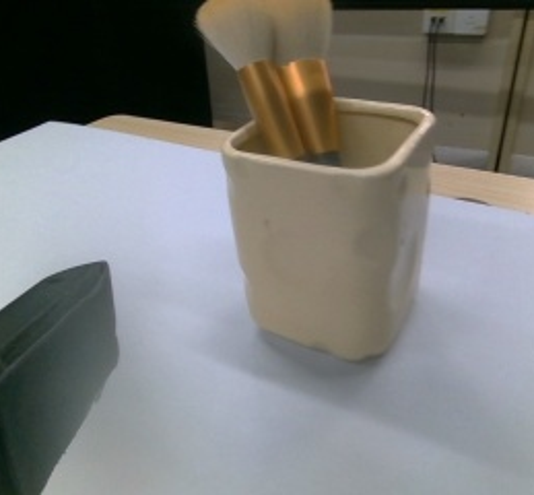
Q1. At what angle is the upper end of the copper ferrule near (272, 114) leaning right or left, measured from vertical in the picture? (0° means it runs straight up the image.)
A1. 22 deg left.

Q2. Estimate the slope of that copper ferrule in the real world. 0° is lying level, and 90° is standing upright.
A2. 70 deg.

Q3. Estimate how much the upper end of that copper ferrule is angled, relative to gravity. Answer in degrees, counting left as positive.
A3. 17

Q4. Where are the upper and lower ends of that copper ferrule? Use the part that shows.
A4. (251, 63) and (291, 162)

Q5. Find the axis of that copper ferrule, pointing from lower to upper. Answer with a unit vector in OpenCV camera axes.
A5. (-0.39, -0.85, -0.36)

